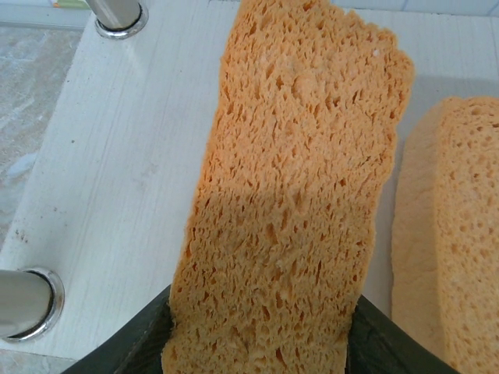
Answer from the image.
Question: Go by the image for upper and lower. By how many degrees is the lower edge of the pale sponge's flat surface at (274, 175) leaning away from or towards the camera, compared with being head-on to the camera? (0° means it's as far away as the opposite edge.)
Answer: 4° towards the camera

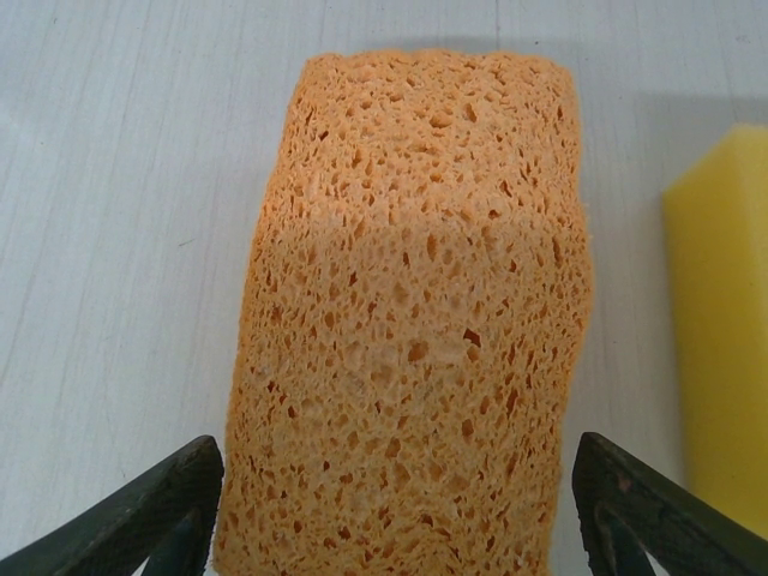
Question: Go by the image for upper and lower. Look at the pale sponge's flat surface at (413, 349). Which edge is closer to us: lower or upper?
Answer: the lower edge

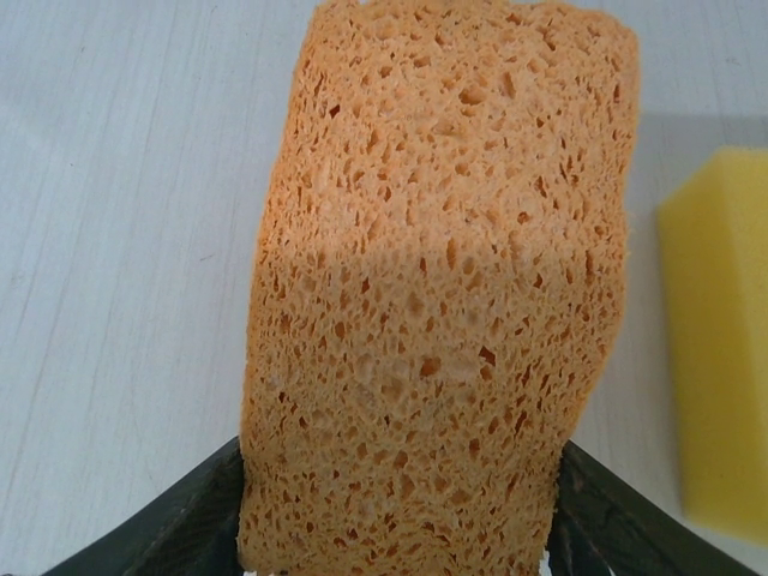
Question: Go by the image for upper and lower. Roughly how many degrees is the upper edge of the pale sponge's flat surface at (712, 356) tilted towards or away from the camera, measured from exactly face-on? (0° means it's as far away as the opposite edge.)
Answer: 3° away from the camera

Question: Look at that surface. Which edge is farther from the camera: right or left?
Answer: the left edge

